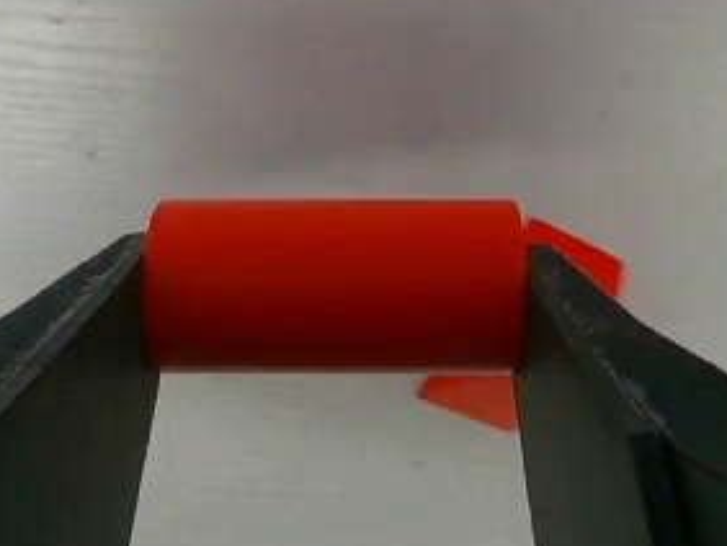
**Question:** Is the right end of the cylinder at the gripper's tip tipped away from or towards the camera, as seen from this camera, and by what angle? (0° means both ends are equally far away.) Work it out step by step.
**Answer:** Ends: right (526, 291); left (143, 286)
Axis, left to right (right, down, forward): (1.00, 0.01, -0.03)
Result: 3° towards the camera

